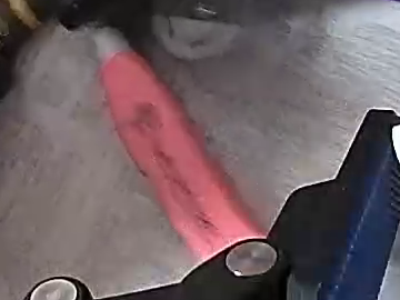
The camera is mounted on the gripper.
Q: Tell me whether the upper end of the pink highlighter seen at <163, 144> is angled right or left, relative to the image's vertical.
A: Left.
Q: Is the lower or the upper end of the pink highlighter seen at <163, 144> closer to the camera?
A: The lower end.
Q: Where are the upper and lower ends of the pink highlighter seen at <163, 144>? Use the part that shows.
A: <101, 28> and <235, 255>
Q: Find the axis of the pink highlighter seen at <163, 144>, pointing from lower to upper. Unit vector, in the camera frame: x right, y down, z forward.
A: [-0.46, -0.71, 0.54]
